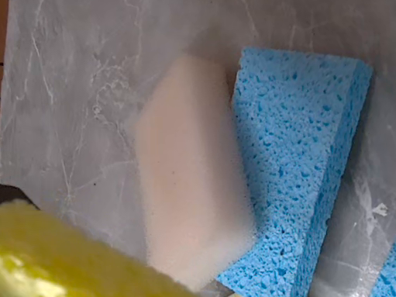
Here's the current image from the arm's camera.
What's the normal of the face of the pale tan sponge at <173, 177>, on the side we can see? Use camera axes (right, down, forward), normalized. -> (-0.84, -0.19, -0.50)
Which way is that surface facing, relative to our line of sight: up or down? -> Up.
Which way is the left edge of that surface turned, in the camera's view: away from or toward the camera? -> Away.
